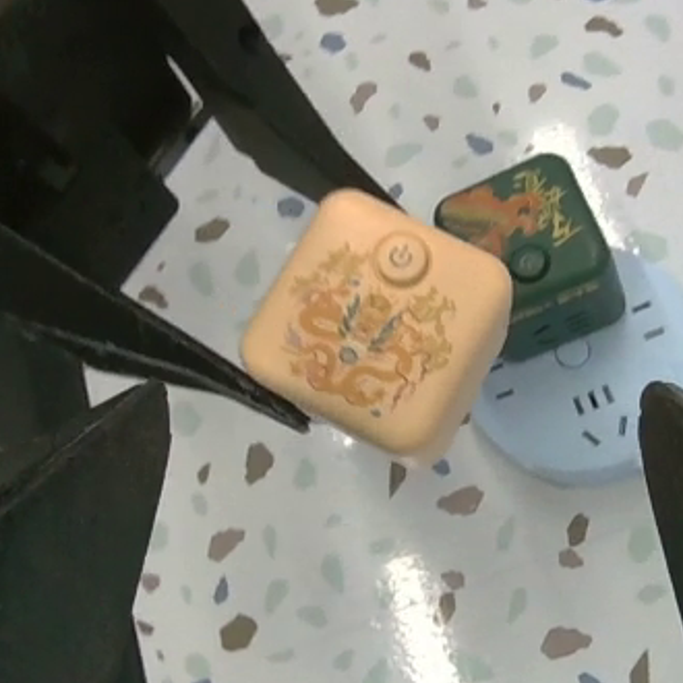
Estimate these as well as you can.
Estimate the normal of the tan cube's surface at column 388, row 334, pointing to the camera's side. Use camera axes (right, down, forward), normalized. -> x=-0.15, y=-0.22, z=-0.96
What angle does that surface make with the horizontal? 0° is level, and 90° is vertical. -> 9°
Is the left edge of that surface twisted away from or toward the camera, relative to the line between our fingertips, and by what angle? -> away by 4°
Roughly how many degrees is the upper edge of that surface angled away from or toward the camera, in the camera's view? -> away by 13°
